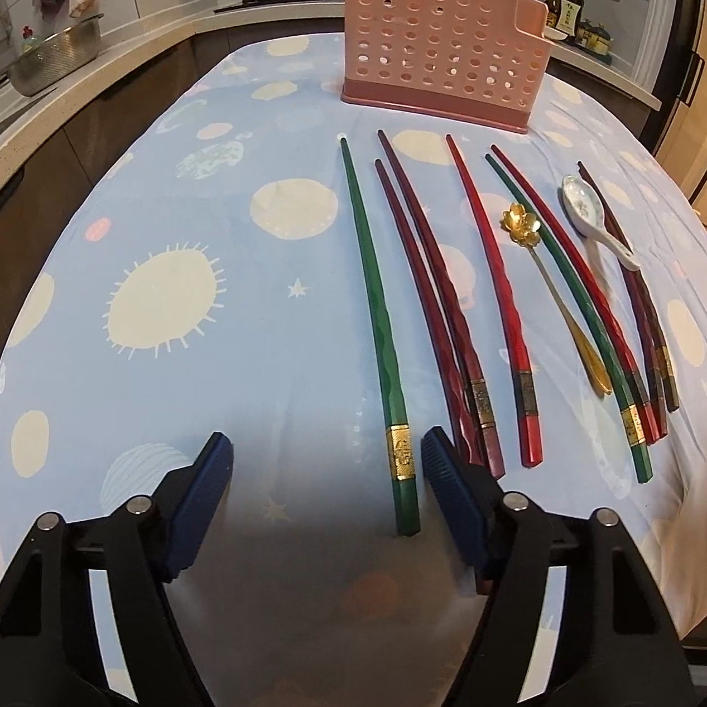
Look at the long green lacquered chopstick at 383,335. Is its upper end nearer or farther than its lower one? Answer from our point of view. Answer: farther
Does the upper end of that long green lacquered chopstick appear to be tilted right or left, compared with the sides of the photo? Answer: left
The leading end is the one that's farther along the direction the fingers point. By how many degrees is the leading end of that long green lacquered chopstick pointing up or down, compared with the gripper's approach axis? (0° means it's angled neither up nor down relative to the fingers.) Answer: up by 46°
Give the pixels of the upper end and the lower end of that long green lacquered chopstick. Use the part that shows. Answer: 342,138 and 409,535
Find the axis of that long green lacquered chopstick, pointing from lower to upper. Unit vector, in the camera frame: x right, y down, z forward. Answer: [-0.10, -0.89, 0.44]
